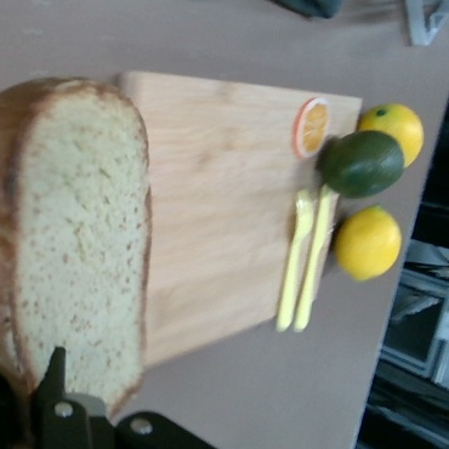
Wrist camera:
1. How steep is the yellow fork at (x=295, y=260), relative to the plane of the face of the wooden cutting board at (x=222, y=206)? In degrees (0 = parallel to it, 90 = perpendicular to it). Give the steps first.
Ends: lower (x=280, y=331); upper (x=308, y=190)
Axis, upper to lower (right, down, forward): x=-0.12, y=0.93, z=0.36
Other normal: x=0.78, y=0.27, z=-0.56
Result: 3°
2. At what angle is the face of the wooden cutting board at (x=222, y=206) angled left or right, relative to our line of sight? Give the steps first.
Normal (right, down, forward): x=0.78, y=0.27, z=-0.56
Result: 54° right
